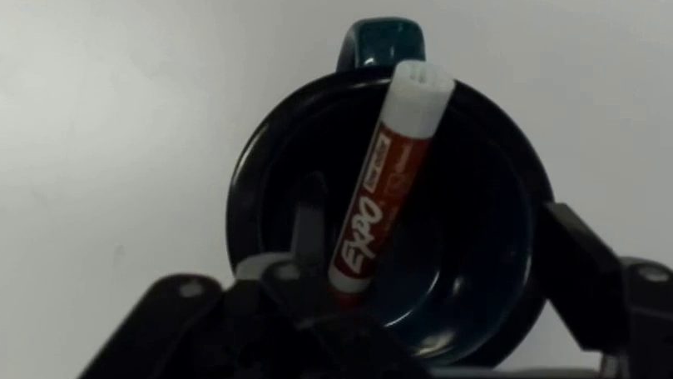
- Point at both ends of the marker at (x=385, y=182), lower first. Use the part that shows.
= (x=338, y=299) and (x=433, y=64)
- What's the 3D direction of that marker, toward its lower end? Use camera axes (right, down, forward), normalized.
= (-0.26, 0.75, 0.60)
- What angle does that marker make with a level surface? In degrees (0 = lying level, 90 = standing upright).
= 48 degrees
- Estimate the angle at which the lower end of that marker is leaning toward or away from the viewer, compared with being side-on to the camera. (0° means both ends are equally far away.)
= 37 degrees away from the viewer
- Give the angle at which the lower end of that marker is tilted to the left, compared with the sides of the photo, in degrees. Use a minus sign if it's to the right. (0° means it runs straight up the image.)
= 22
